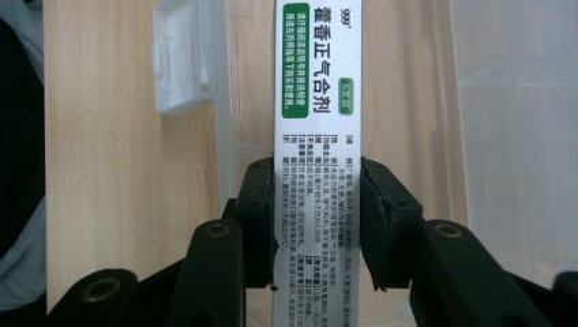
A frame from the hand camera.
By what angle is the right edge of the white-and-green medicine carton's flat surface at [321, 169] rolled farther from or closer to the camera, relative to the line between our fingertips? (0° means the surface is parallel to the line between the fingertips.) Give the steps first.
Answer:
Normal (right, down, forward): (0.00, 0.00, -1.00)
Line between the fingertips: (1.00, 0.01, 0.01)
Result: 0 degrees
